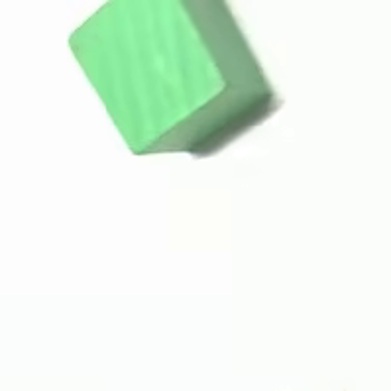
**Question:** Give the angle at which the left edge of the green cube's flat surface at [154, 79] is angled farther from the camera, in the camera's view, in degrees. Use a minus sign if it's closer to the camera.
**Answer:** 28

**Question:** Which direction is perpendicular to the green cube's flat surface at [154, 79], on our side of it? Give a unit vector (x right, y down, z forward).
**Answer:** [-0.43, 0.09, -0.90]

